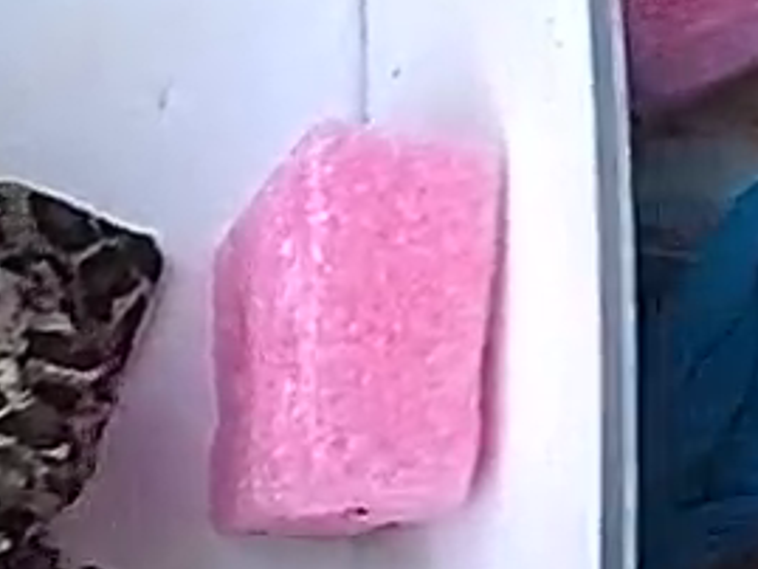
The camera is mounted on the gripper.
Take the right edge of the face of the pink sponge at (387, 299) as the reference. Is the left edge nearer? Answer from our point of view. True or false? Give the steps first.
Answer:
Normal (right, down, forward): [0.27, -0.19, -0.95]
Result: true
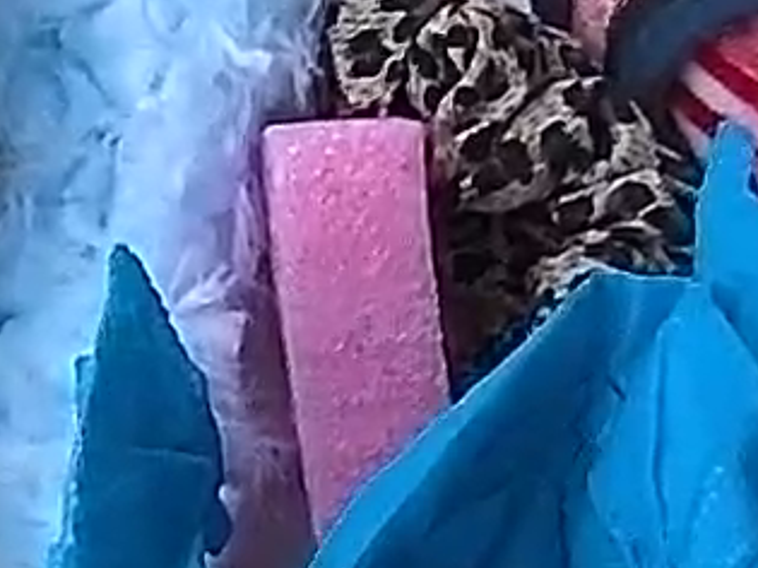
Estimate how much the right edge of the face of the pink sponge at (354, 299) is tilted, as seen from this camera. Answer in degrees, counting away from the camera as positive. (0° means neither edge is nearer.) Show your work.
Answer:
Normal (right, down, forward): [0.04, -0.02, -1.00]
Result: 1
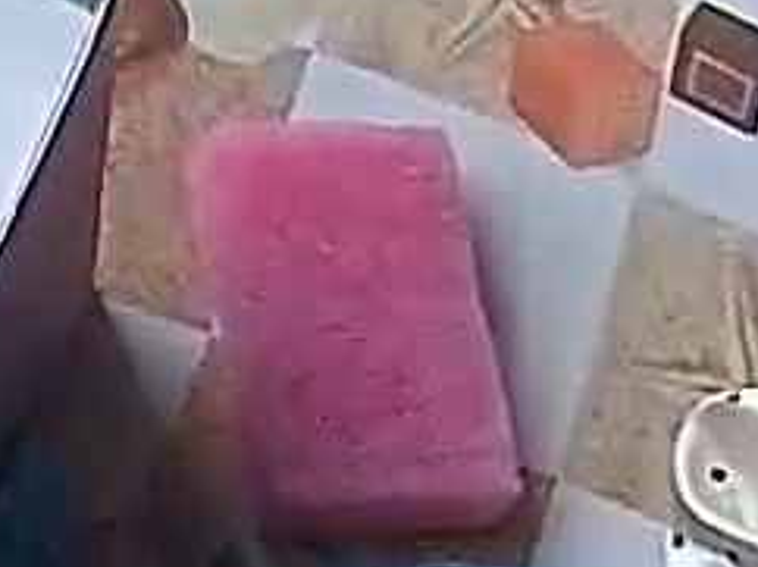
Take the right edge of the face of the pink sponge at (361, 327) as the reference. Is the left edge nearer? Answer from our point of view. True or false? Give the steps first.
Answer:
Normal (right, down, forward): [0.17, -0.40, -0.90]
Result: true
